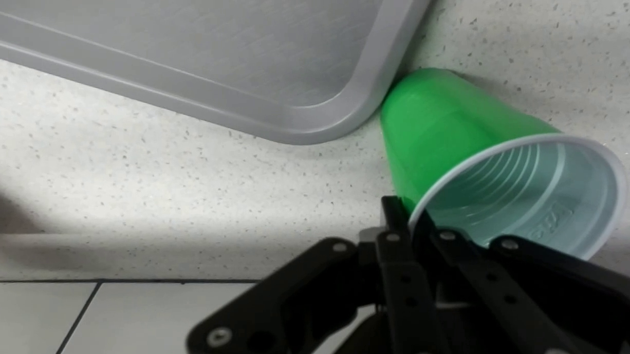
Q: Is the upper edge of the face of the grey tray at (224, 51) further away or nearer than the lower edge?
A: Nearer.
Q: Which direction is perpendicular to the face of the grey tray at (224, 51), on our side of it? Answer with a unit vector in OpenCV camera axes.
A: [-0.05, 0.61, -0.79]
